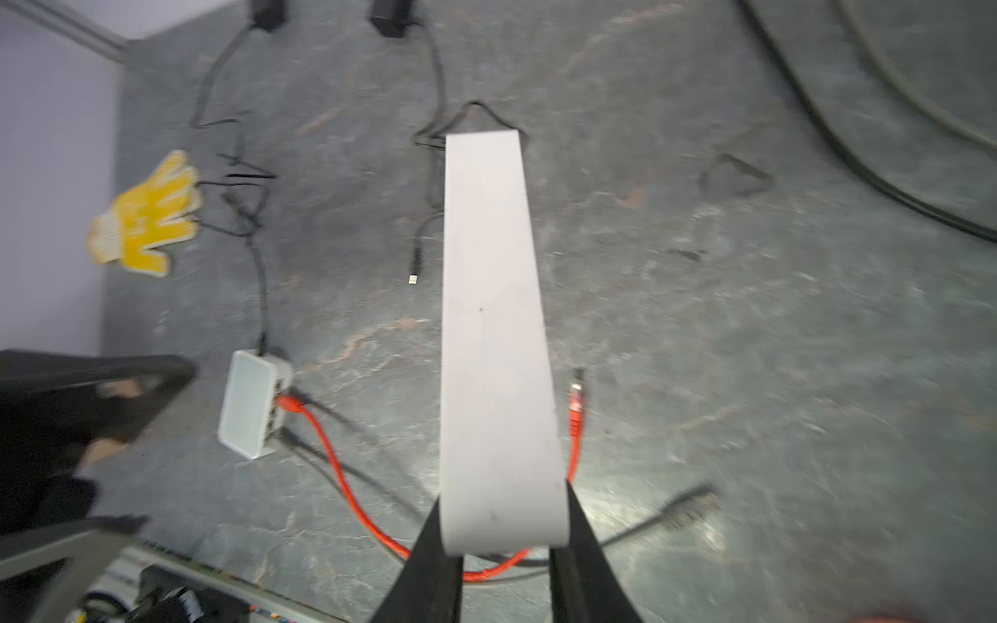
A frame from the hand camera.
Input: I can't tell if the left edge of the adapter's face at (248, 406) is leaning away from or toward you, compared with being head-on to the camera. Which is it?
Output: Away from me
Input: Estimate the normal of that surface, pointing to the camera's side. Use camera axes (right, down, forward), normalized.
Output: [-0.34, -0.02, -0.94]
